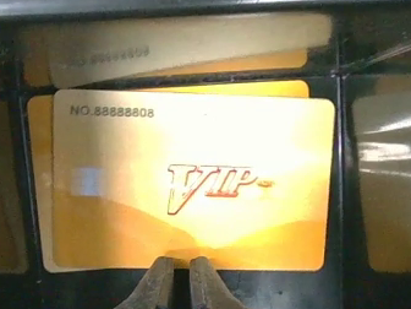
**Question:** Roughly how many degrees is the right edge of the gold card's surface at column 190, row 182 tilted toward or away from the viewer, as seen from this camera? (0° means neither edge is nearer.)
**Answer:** Away by 3 degrees

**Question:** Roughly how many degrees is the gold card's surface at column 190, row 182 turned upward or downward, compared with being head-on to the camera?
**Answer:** Down by 7 degrees

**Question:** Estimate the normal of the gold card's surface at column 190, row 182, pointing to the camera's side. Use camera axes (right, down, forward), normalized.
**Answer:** [0.08, 0.06, -0.99]

